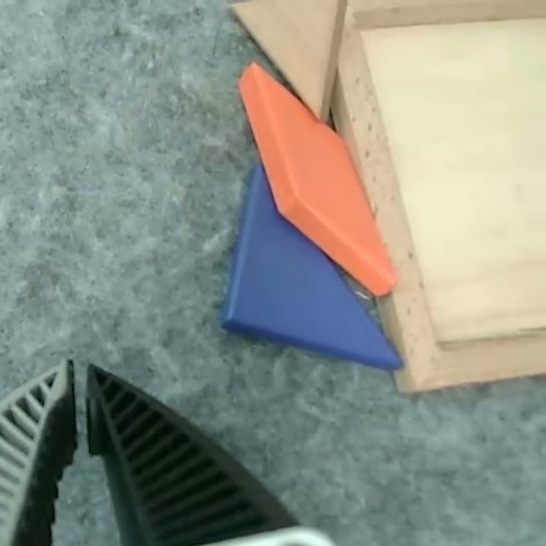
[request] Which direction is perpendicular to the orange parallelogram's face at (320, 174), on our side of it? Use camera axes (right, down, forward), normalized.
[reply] (0.65, -0.41, -0.64)
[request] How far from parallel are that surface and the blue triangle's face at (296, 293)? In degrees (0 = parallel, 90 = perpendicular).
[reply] 25°
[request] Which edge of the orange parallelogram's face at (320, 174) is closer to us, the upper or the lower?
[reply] Lower
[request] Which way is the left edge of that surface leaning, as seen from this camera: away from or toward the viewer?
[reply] Toward
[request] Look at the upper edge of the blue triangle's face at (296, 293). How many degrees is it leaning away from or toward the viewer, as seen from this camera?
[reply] Away by 11°
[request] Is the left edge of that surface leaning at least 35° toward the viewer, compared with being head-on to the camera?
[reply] Nope
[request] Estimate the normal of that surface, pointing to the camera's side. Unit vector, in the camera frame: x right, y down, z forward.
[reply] (0.37, -0.21, -0.91)
